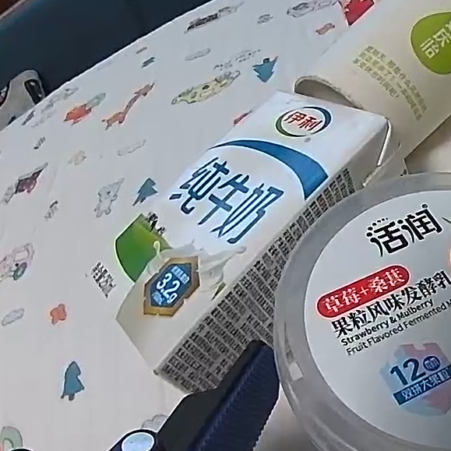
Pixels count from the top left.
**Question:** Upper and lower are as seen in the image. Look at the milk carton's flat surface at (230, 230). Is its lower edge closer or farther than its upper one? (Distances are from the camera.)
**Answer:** Closer

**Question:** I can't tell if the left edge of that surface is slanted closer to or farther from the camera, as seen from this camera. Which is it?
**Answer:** Farther

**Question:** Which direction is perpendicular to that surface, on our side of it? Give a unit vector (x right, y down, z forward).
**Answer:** [-0.48, -0.65, -0.59]

